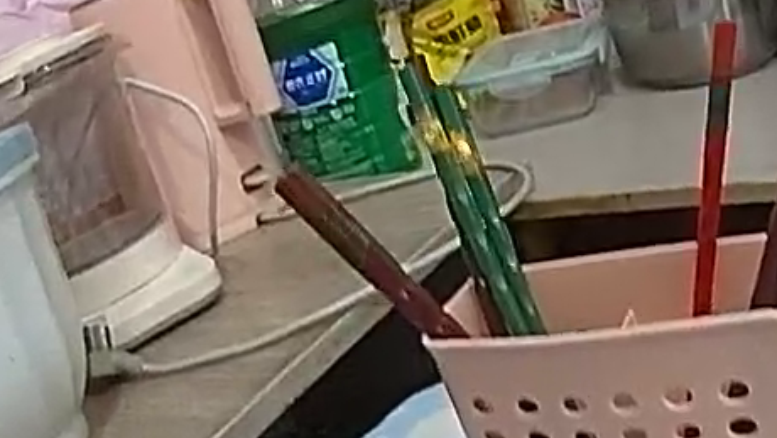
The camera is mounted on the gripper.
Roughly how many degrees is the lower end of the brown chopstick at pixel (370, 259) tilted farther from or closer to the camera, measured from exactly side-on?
farther from the camera by 12 degrees

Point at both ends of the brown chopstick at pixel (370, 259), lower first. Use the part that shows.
(457, 345) and (284, 171)

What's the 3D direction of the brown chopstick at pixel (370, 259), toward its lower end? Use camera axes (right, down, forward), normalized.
(0.69, 0.70, 0.19)

